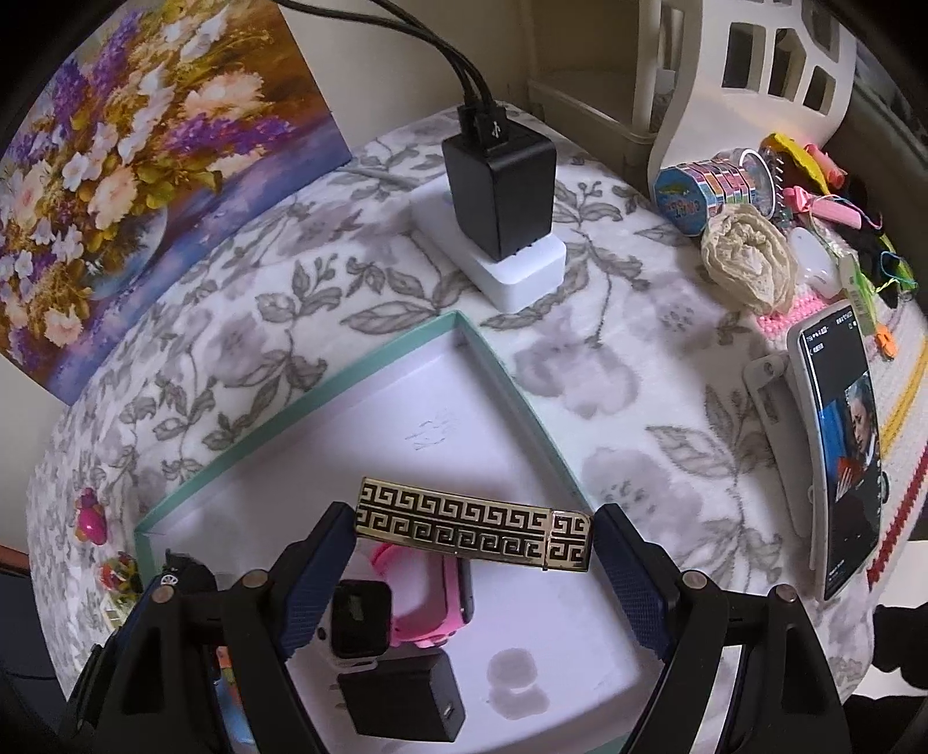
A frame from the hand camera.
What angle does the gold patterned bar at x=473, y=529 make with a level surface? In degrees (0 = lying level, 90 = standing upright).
8°
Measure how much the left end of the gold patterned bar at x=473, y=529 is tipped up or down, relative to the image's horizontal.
up by 10°
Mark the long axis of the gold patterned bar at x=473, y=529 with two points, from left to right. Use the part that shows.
x=357, y=503 and x=591, y=545
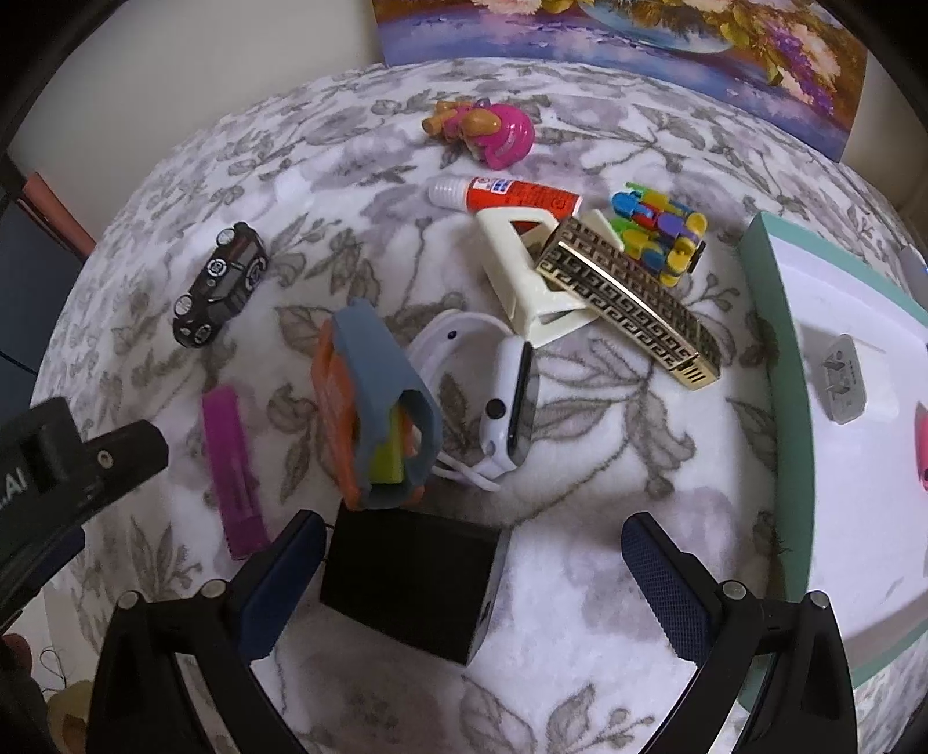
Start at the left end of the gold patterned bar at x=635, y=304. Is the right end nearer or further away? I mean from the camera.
further away
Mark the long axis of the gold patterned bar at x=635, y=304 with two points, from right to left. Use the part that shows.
x=715, y=381 and x=548, y=236
